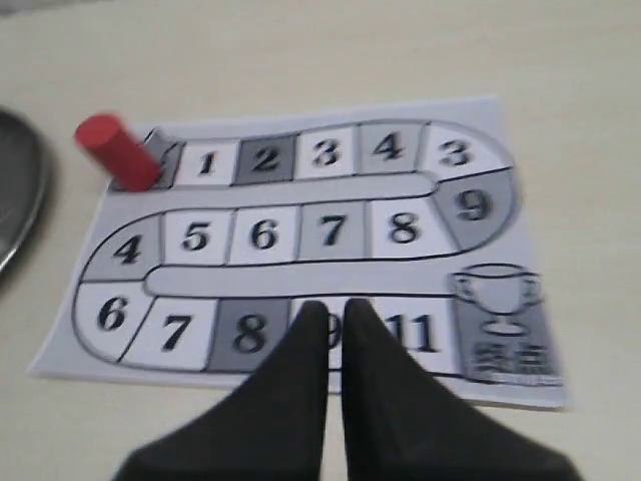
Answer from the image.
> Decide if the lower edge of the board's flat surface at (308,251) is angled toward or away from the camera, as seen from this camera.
toward
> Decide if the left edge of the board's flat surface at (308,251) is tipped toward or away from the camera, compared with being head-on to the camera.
away
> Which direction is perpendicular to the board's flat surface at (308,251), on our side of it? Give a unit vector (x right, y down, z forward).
(-0.18, -0.53, -0.83)
